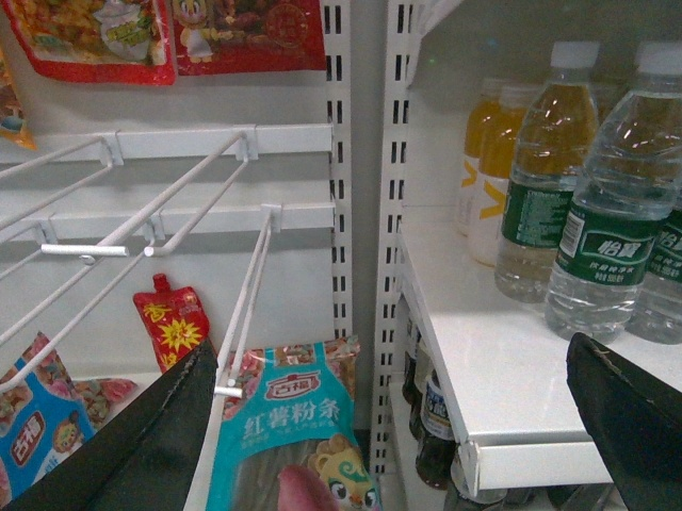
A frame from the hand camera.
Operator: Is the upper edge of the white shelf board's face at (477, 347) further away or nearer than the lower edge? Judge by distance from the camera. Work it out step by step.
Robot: Normal (right, down, forward): x=-0.03, y=-0.89, z=-0.46
Result: further away
